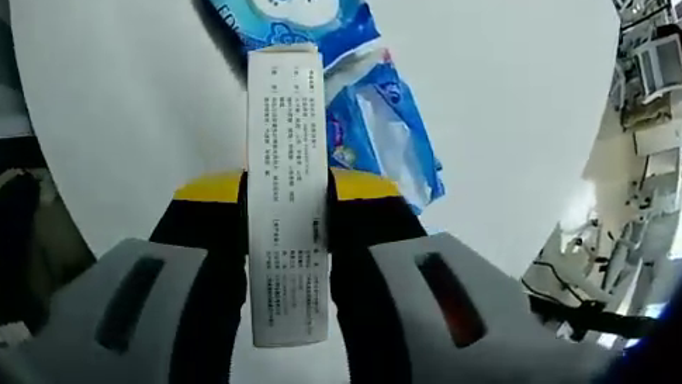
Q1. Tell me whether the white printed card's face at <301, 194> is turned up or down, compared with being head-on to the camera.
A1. Down.

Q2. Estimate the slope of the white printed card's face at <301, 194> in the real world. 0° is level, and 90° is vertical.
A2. 6°.

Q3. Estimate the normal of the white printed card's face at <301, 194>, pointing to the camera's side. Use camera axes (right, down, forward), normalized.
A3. [0.23, 0.15, -0.96]

